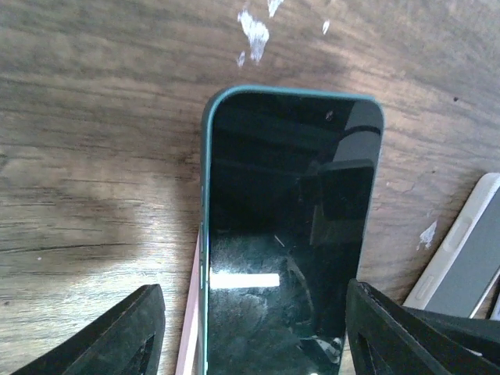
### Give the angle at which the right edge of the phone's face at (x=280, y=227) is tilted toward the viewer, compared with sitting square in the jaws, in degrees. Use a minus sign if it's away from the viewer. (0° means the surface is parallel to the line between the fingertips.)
-24

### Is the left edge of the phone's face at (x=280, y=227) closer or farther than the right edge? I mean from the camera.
closer

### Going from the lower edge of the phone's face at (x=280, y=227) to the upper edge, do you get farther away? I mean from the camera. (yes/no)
no

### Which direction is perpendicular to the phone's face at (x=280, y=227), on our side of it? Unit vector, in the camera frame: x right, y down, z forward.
x=0.40, y=0.27, z=-0.88

